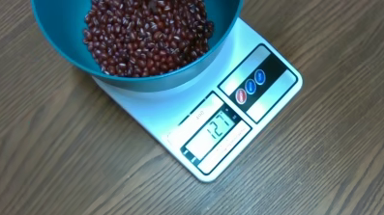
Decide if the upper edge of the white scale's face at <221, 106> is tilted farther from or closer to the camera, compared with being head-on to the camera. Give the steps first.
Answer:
Normal (right, down, forward): (0.01, -0.28, -0.96)
Result: Farther
